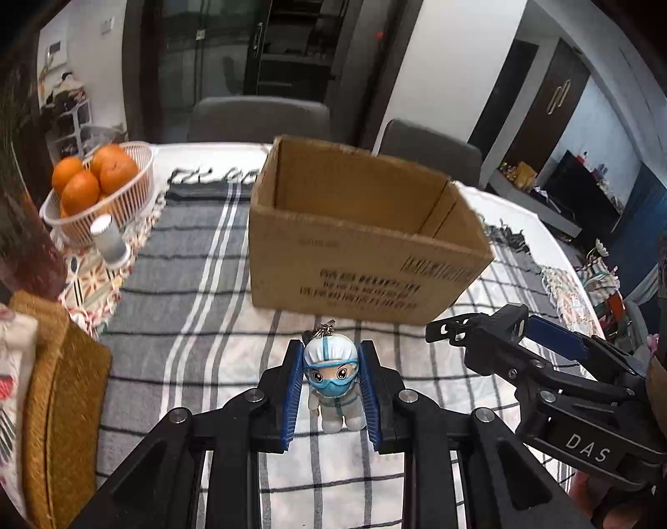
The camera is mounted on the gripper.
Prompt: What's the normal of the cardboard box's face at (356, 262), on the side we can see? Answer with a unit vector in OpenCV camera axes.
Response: x=-0.02, y=0.77, z=-0.64

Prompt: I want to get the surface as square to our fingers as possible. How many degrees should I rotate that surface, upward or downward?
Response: Turn it upward by 39°.

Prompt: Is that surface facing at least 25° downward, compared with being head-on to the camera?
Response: Yes.

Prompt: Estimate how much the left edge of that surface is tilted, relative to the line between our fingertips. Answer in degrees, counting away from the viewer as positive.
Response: 2

